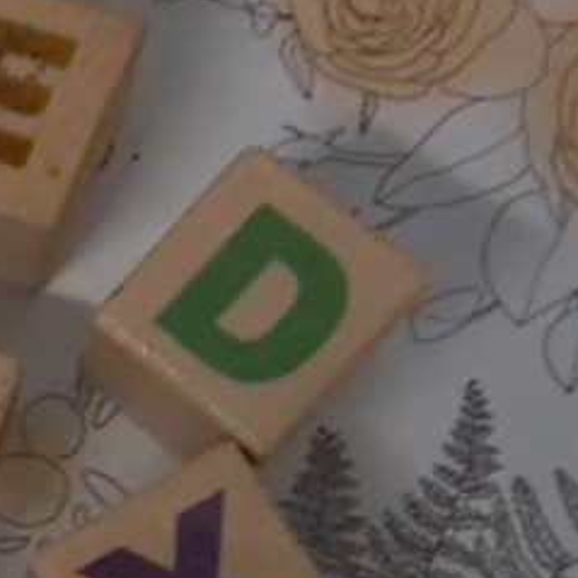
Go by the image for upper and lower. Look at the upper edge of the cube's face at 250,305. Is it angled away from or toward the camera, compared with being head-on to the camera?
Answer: away
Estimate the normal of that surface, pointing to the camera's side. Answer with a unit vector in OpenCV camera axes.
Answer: (0.17, -0.27, -0.95)
